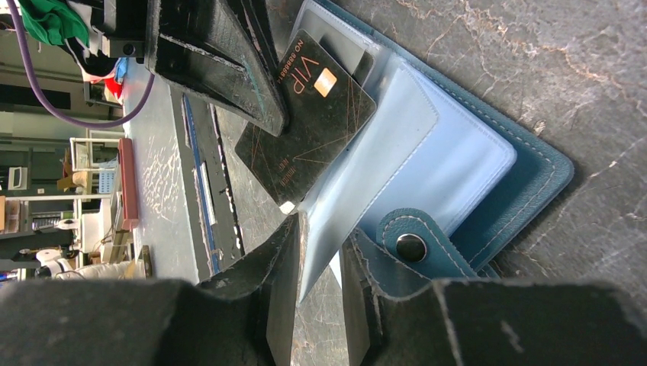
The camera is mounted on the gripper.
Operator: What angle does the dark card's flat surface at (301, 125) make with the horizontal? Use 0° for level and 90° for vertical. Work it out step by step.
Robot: Normal (right, down, forward): [-0.59, 0.23, -0.78]
Up: [-0.79, 0.04, -0.61]
Result: 18 degrees
